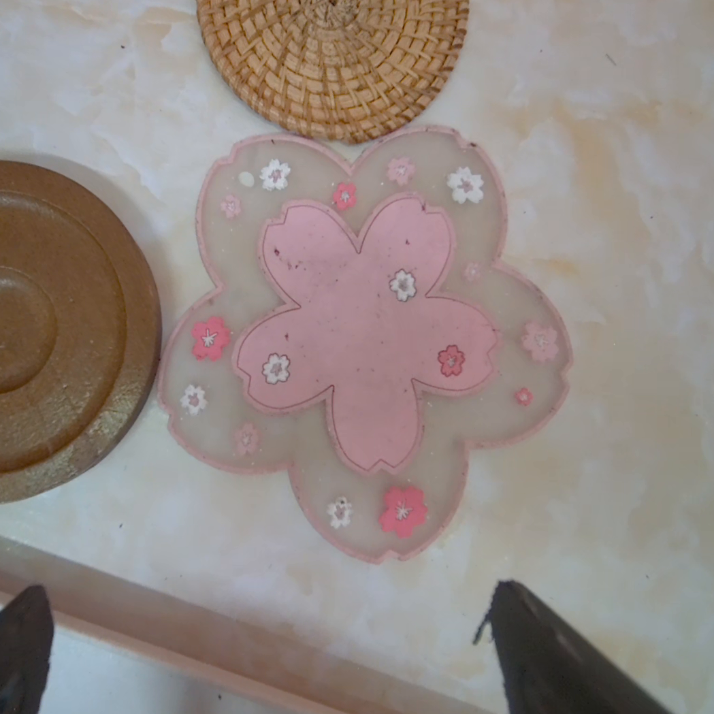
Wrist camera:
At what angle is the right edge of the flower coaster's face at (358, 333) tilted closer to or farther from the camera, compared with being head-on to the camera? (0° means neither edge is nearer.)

15° farther.

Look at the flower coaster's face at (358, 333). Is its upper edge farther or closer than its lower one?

Farther.

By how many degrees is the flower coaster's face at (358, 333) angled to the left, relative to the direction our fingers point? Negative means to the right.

-4

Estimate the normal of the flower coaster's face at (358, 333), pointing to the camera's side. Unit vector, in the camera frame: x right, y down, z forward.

(0.25, -0.09, -0.96)

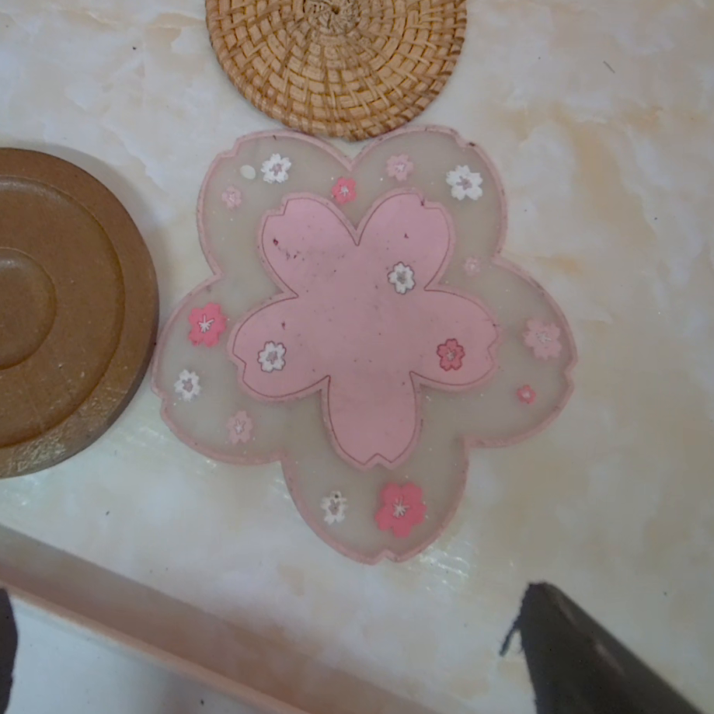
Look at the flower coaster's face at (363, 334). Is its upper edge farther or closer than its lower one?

Farther.

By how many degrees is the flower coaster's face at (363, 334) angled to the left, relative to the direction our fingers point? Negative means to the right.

-3

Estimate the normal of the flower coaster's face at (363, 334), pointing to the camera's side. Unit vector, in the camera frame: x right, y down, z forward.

(0.21, -0.15, -0.97)

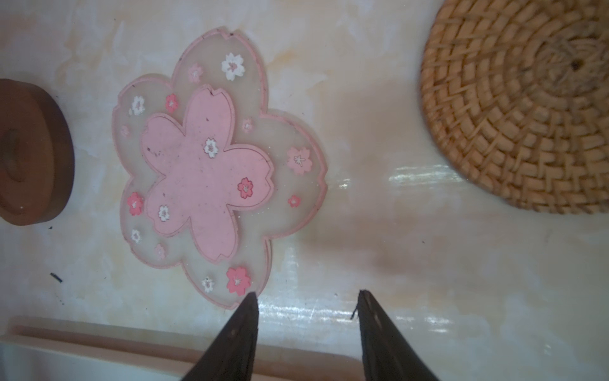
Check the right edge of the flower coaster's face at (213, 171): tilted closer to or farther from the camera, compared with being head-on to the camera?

Closer.

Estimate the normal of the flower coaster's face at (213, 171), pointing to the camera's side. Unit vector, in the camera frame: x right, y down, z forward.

(-0.27, 0.12, -0.95)

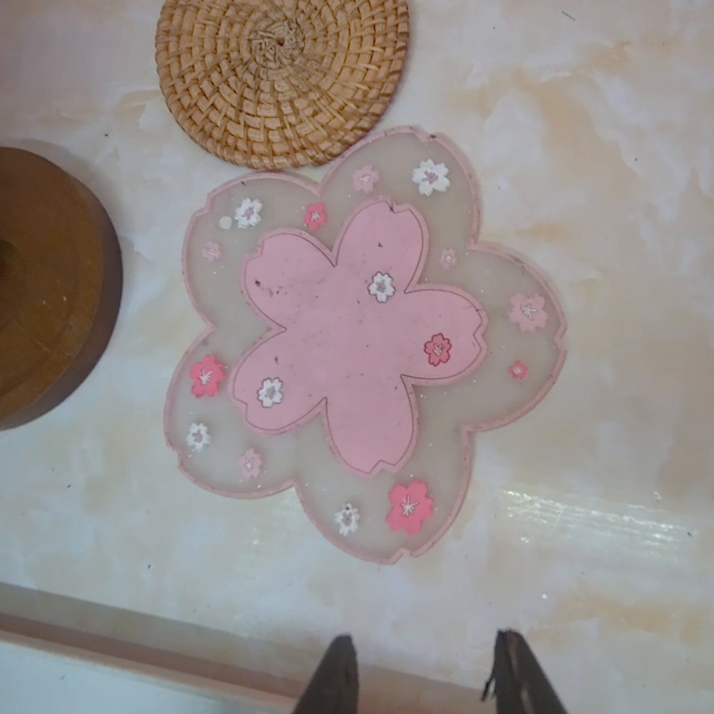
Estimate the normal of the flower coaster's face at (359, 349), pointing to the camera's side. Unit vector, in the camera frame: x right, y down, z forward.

(-0.21, -0.19, -0.96)

